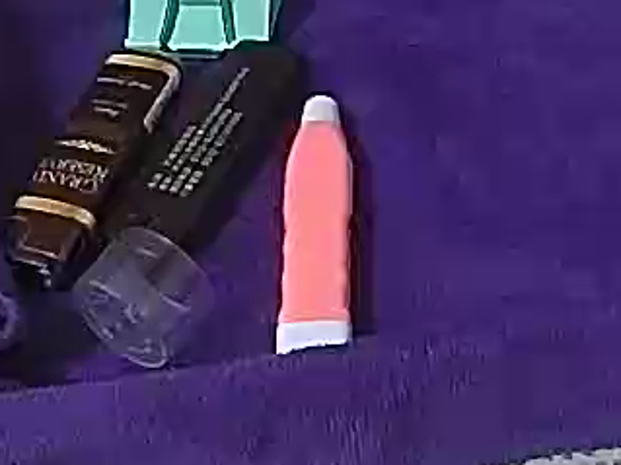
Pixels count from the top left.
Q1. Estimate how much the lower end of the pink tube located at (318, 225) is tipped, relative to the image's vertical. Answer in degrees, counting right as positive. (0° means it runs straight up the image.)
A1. -2

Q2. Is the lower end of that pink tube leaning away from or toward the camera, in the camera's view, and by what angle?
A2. toward the camera by 43°

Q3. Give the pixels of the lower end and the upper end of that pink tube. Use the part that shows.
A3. (313, 355) and (323, 94)

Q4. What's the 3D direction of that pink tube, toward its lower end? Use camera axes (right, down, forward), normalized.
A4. (-0.03, 0.75, -0.66)

